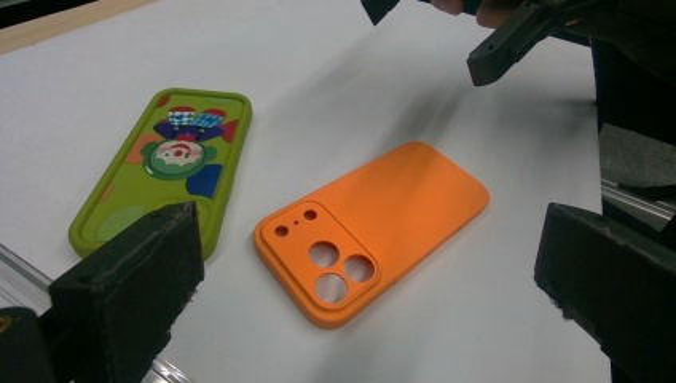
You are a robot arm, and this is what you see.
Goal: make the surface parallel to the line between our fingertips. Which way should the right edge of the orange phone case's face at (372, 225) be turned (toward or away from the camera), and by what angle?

turn it 8° toward the camera

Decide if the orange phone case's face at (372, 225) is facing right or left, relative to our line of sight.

right

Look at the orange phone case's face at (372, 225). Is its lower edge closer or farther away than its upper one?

closer

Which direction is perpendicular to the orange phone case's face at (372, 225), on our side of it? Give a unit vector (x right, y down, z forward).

[0.14, -0.66, -0.74]

